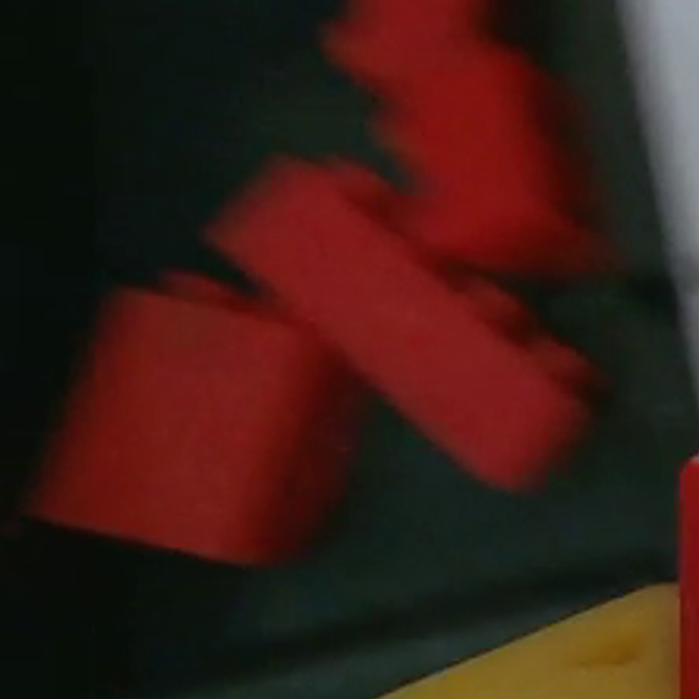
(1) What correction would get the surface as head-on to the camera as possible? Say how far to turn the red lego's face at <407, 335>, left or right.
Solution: Turn it 21 deg right.
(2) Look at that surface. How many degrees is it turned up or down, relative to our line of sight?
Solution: 4 deg up.
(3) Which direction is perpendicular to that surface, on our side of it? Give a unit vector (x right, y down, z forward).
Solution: (-0.40, -0.05, -0.92)
